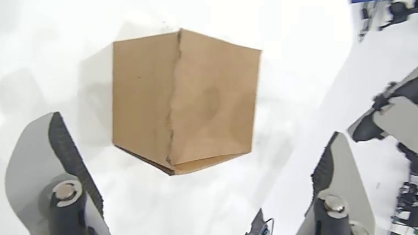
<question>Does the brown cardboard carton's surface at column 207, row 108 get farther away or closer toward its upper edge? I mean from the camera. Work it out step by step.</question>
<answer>Normal (right, down, forward): [0.67, 0.16, -0.72]
Result: closer</answer>
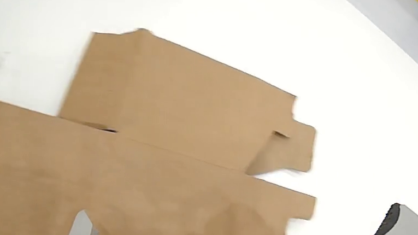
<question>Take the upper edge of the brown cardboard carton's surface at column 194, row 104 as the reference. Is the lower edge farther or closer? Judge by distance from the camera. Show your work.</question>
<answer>Normal (right, down, forward): [0.26, -0.46, -0.85]
Result: closer</answer>
